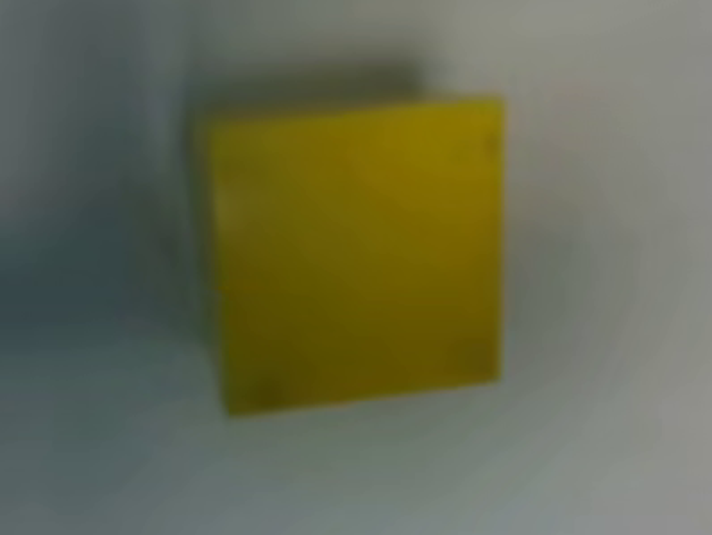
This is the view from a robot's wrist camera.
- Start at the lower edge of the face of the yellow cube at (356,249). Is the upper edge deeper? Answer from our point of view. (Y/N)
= N
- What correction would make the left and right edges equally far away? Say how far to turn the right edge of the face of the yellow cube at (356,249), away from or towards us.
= turn it 11° towards us
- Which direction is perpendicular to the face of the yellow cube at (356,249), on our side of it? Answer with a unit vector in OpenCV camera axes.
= [0.20, 0.18, -0.96]
